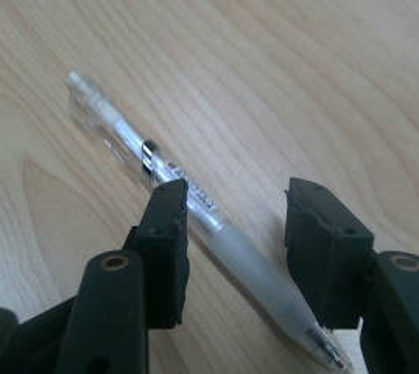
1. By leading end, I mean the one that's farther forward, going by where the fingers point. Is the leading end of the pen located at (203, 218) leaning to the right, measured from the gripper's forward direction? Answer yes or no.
No.
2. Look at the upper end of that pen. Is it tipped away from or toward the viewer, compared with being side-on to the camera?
Away.
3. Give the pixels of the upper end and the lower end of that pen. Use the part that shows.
(66, 76) and (350, 369)
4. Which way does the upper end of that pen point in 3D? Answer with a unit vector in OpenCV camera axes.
(-0.67, -0.65, 0.35)
